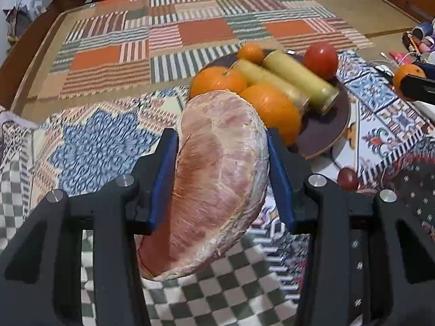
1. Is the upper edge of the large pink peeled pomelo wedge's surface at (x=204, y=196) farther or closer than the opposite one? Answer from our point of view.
farther
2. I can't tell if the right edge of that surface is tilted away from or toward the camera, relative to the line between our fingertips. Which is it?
toward
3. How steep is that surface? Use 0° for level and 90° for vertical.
21 degrees
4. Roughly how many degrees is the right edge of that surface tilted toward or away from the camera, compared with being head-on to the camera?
toward by 23 degrees
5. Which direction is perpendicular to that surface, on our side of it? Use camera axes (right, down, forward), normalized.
x=-0.34, y=-0.38, z=-0.86
